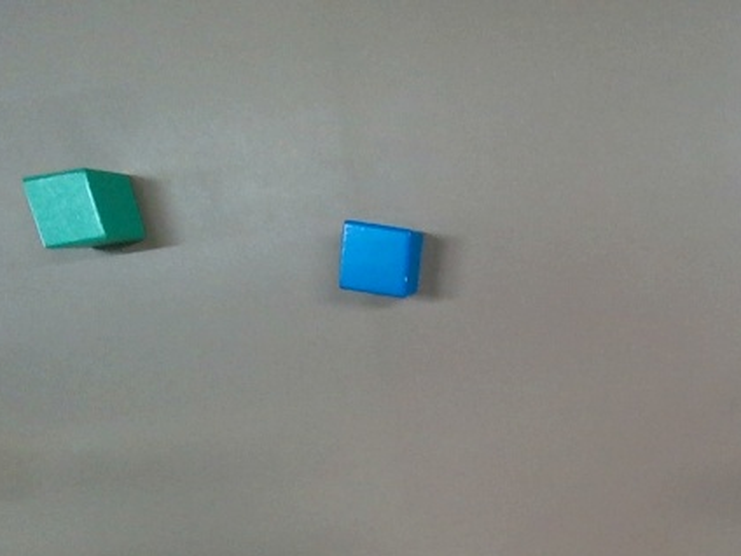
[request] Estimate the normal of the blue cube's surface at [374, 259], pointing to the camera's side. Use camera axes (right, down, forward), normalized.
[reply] x=-0.28, y=0.04, z=-0.96
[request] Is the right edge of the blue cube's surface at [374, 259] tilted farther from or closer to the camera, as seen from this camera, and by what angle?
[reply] 16° closer to the camera.
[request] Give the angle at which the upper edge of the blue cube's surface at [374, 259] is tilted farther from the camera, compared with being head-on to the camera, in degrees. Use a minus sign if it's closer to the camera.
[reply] -1
